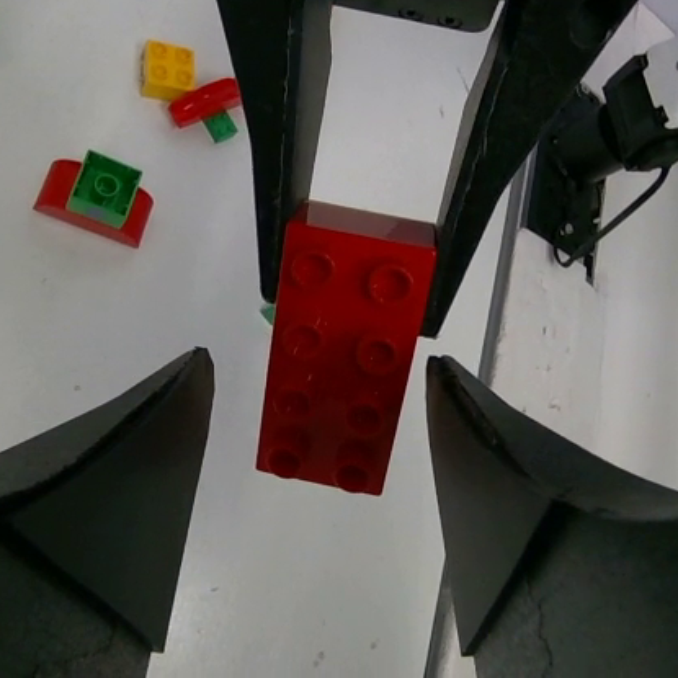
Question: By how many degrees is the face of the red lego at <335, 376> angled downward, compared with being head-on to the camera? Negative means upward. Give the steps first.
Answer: Normal (right, down, forward): x=-0.08, y=0.40, z=-0.91
Result: 27

